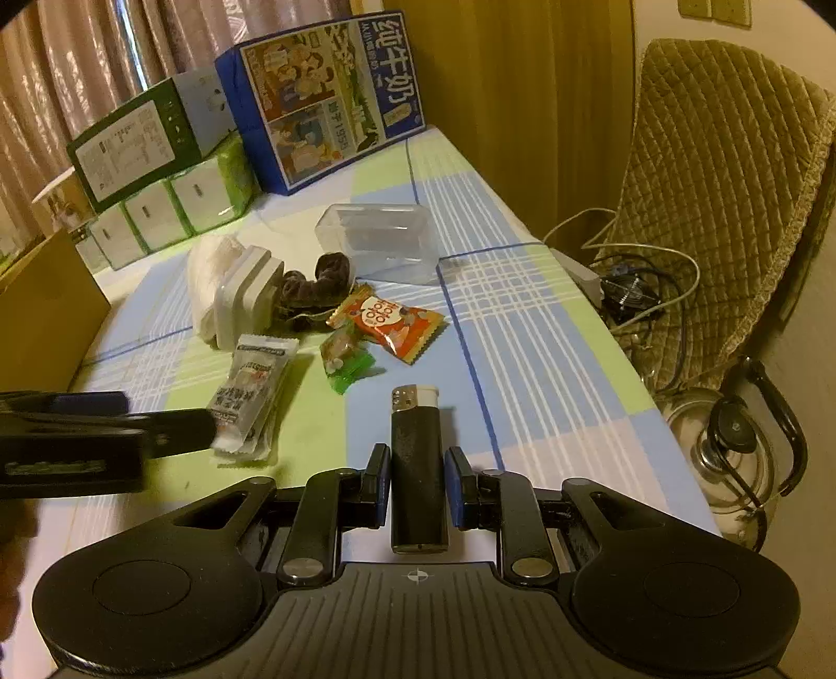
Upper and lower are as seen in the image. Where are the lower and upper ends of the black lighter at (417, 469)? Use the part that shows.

(421, 553) and (413, 385)

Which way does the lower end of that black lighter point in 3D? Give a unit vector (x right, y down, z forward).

(0.04, 0.65, -0.76)

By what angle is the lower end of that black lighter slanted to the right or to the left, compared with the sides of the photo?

3 deg right

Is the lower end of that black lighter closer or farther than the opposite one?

Closer

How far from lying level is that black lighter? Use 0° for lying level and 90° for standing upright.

4 deg

